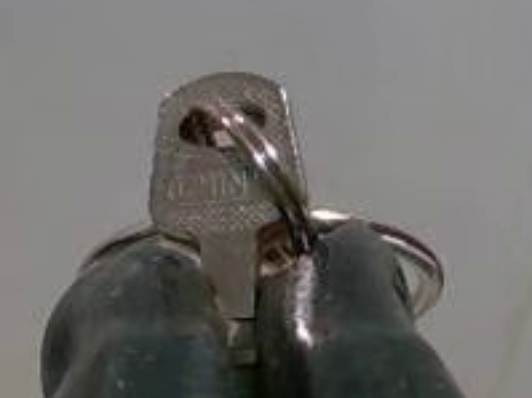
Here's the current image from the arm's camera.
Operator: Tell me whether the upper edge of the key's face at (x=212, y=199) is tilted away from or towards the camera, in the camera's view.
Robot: Away.
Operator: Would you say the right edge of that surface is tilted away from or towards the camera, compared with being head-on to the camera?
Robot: Towards.
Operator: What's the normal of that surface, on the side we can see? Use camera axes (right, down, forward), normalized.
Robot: [-0.12, -0.50, -0.86]
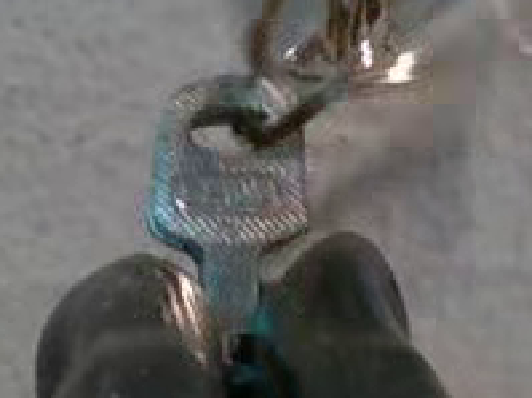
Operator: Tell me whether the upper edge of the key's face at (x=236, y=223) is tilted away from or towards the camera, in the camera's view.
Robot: Away.
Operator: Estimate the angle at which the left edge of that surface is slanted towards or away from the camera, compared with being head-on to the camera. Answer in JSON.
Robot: {"direction": "towards", "degrees": 4}
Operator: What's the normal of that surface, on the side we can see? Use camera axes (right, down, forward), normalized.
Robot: [0.07, -0.64, -0.76]
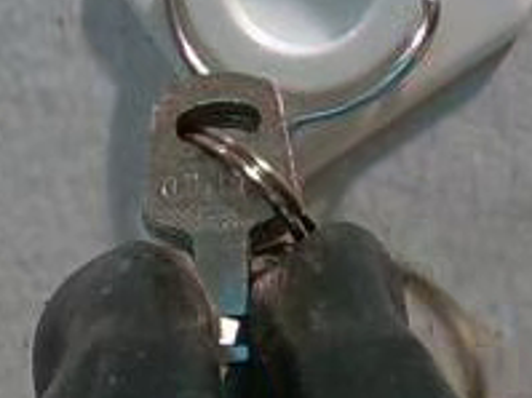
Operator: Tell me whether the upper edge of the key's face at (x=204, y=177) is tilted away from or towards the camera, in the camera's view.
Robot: Away.
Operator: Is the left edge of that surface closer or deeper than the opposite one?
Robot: Deeper.
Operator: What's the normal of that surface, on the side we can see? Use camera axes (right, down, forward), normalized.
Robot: [-0.12, -0.65, -0.75]
